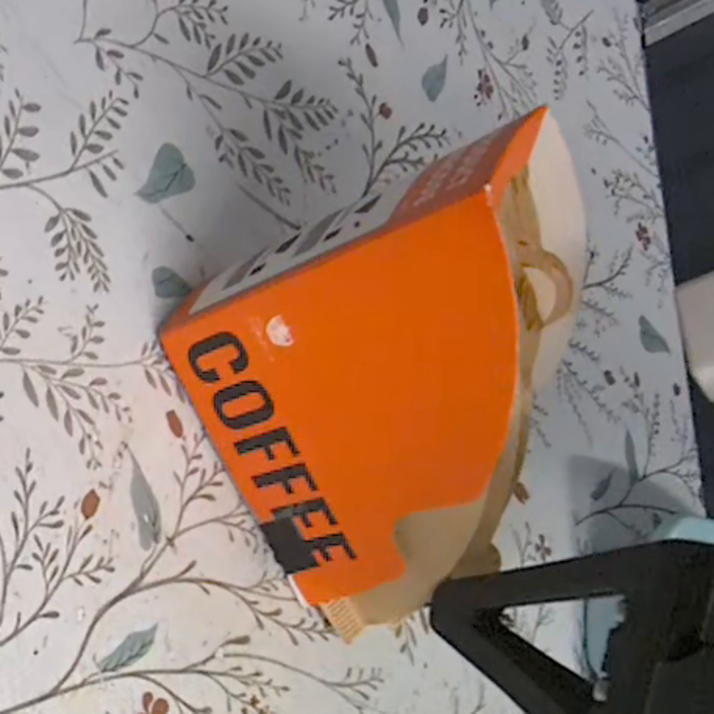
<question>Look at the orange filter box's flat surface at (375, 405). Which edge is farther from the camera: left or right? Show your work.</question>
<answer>Normal (right, down, forward): x=-0.33, y=0.45, z=-0.83
Result: Left</answer>
